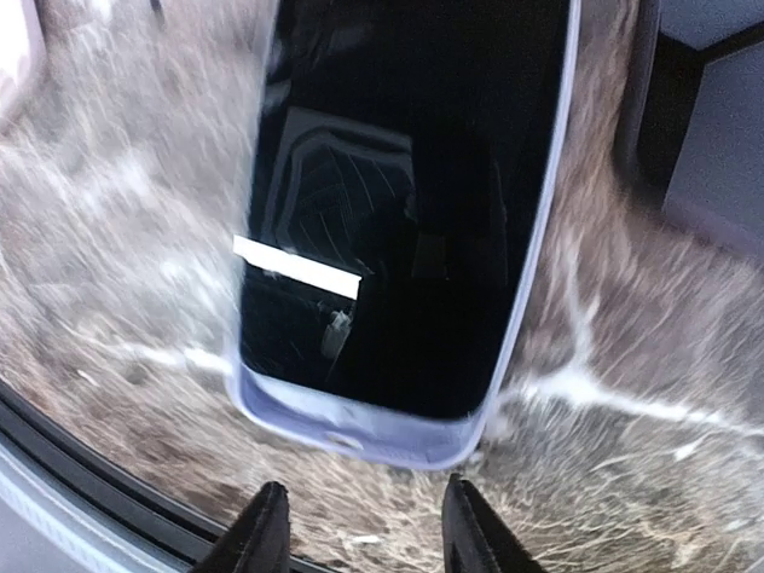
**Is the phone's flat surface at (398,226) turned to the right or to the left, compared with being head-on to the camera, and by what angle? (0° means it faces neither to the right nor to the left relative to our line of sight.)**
left by 6 degrees

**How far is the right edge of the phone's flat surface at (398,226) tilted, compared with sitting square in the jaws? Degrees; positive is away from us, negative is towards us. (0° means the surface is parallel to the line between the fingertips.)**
-10

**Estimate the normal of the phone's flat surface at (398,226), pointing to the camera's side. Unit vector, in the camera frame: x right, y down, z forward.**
(-0.14, 0.20, -0.97)

